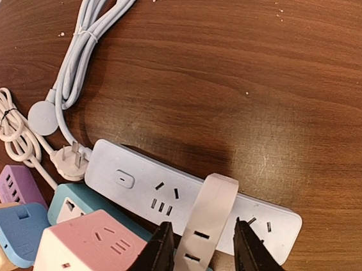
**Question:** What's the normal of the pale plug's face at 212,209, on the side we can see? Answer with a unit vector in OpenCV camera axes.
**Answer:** [-0.03, -0.37, -0.93]

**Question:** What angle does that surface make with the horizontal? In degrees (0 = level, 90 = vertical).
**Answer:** 18 deg

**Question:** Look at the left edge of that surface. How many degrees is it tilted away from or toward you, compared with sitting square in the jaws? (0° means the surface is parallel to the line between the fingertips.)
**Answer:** 4 deg toward me

